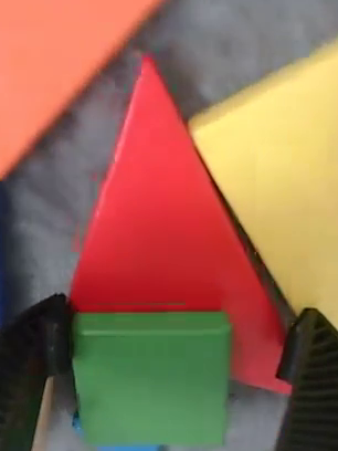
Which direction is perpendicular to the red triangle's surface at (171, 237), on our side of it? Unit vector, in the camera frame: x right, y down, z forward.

(0.07, 0.46, -0.88)

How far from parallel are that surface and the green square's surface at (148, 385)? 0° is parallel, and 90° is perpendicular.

2 deg

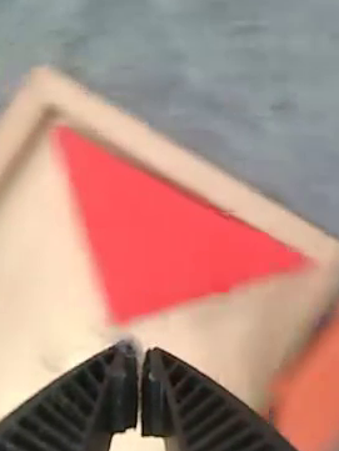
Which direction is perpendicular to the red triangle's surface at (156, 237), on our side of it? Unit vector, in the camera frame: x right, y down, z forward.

(0.05, -0.10, -0.99)

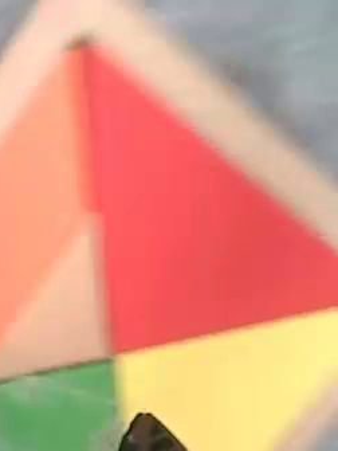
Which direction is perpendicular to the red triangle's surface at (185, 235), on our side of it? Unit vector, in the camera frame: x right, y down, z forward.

(0.47, 0.09, -0.88)

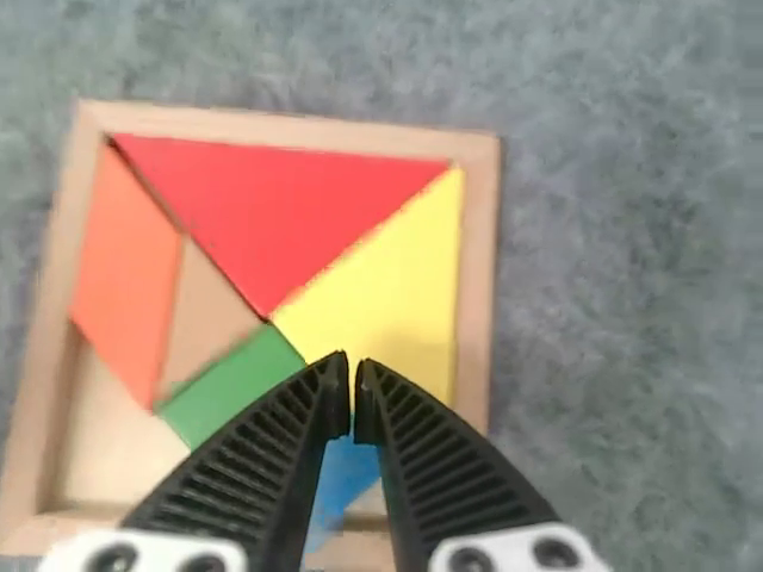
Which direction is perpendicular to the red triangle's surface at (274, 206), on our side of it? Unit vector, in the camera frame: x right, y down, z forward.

(0.05, -0.18, -0.98)

